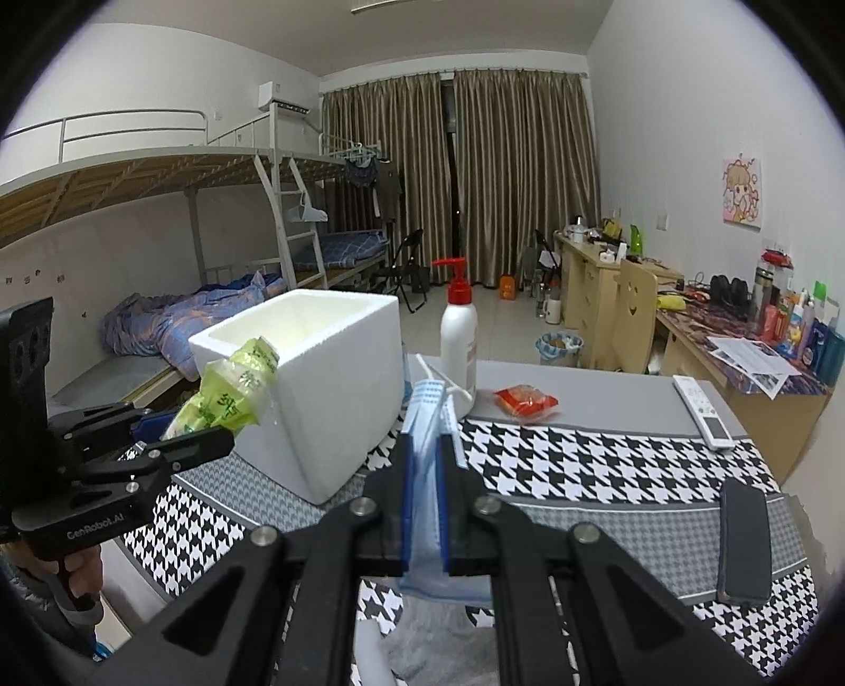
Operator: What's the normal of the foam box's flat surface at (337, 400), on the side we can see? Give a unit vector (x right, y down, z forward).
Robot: [0.89, 0.16, -0.43]
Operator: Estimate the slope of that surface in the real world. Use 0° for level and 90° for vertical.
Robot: 89 degrees
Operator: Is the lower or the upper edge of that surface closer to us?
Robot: The upper edge
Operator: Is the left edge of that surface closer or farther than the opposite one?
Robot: Closer
